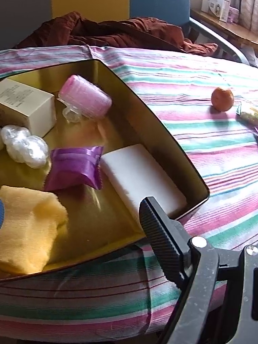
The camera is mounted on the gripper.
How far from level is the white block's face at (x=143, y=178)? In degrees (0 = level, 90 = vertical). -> 4°
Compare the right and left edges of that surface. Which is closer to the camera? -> the left edge
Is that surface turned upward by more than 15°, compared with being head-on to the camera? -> yes
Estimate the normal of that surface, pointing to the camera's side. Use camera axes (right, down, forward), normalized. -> (0.18, -0.61, -0.77)
